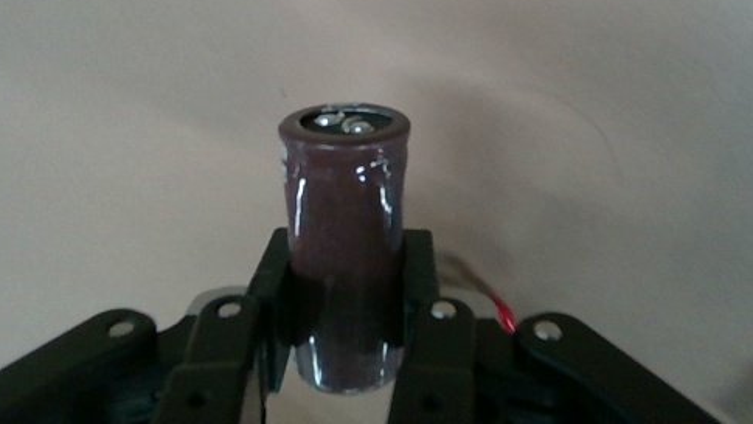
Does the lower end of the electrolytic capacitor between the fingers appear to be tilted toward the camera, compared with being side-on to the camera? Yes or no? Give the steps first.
Ends: lower (349, 392); upper (338, 105)
Axis, upper to lower (right, down, forward): x=0.03, y=0.91, z=0.42
Result: no
